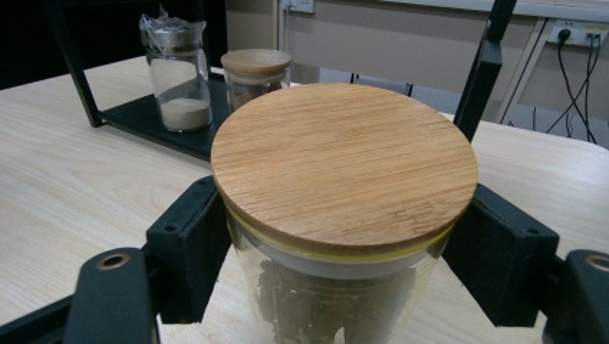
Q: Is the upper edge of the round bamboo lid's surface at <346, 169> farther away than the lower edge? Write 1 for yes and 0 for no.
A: 1
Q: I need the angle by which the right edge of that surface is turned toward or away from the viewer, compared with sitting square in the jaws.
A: 0 degrees
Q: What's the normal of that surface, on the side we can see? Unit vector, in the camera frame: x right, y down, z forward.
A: (0.00, -0.73, -0.69)
